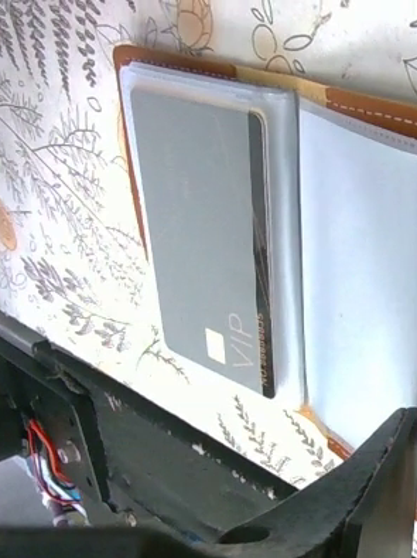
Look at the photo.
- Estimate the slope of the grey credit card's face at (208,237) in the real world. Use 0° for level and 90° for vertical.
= 2 deg
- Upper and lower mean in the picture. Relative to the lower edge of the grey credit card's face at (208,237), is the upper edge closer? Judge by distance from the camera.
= yep
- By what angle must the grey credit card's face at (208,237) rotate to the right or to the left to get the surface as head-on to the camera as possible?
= turn it to the right by 58 deg
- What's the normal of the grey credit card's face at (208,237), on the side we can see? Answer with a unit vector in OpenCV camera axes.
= x=-0.82, y=0.26, z=-0.51
